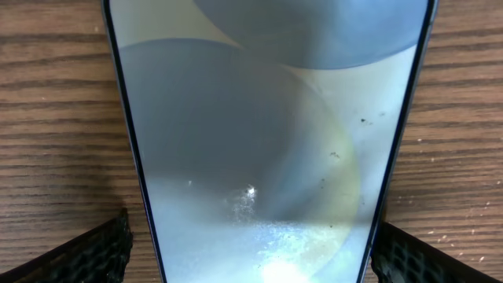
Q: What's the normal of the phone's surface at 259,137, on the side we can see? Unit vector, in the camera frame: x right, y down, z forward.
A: (0.00, 0.39, -0.92)
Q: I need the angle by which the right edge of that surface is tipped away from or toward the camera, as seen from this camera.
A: away by 2°
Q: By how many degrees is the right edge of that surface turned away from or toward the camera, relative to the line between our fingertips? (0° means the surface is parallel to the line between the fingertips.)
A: 0°
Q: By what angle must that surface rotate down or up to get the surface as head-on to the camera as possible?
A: turn it up by 22°
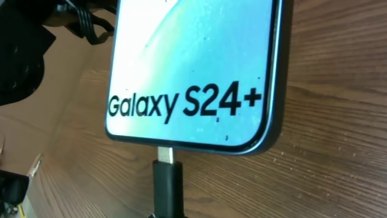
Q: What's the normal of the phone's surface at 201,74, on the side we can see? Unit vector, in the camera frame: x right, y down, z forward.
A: (-0.63, -0.20, -0.75)
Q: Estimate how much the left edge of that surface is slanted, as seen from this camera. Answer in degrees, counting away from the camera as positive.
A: 39
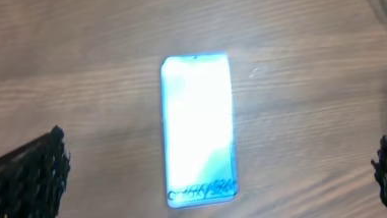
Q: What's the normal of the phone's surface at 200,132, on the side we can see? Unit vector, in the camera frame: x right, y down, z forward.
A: (0.04, -0.06, -1.00)
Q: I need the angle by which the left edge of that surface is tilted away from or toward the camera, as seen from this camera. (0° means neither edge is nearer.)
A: toward by 3°
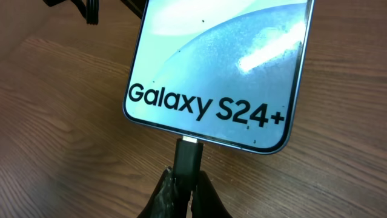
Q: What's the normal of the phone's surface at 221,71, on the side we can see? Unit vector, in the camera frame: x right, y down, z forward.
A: (-0.30, -0.13, -0.94)
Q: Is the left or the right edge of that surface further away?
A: left
